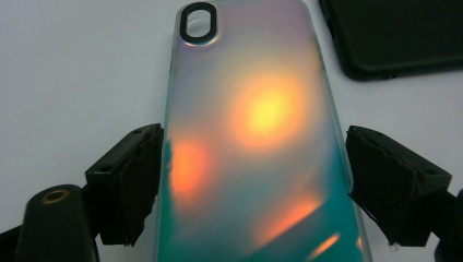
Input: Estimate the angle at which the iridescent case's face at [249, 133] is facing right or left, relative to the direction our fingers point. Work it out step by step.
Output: Normal (right, down, forward): [-0.03, -0.41, -0.91]
Fingers: [0.00, -0.30, 0.95]
Result: Left by 2 degrees
